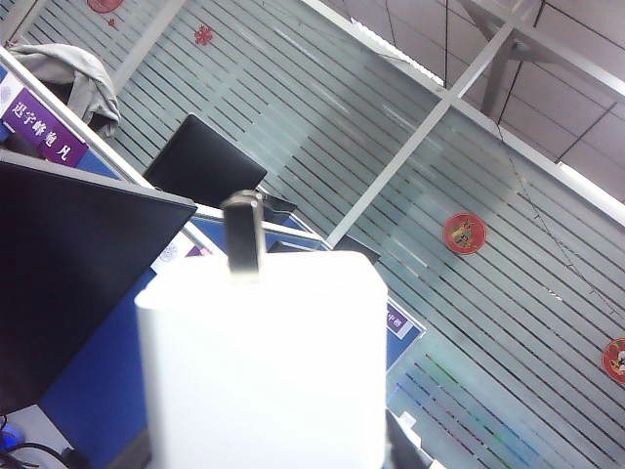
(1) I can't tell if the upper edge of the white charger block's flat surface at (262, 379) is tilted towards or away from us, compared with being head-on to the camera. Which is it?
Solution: Towards.
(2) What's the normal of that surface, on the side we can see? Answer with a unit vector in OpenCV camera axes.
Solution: x=0.03, y=0.18, z=-0.98
